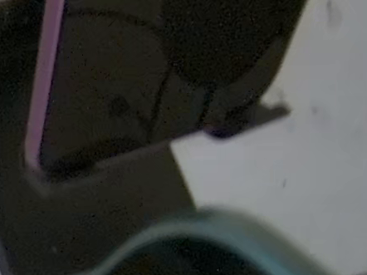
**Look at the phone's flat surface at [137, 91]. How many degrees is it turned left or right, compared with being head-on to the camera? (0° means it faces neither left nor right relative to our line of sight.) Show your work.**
Normal (right, down, forward): [0.59, 0.38, -0.71]
Result: 37° right

